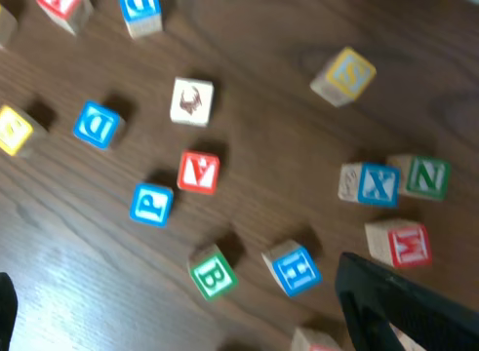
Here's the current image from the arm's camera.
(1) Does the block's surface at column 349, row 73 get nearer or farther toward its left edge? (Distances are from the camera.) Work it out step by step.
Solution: Normal (right, down, forward): x=0.13, y=0.00, z=-0.99
Result: Nearer.
